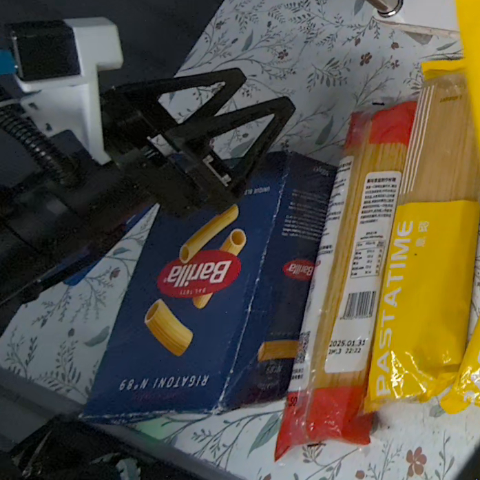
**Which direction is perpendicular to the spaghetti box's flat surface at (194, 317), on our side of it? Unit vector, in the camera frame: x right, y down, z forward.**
(-0.75, -0.19, -0.63)

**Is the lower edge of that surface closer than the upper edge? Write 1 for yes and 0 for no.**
1

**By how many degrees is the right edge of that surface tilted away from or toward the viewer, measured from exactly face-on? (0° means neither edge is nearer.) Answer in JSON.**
{"direction": "toward", "degrees": 52}

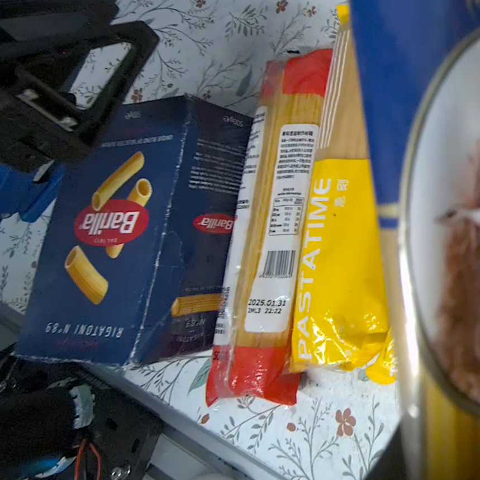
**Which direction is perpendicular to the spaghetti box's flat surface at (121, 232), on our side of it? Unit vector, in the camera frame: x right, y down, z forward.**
(-0.78, -0.06, -0.62)

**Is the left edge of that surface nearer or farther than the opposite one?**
Farther

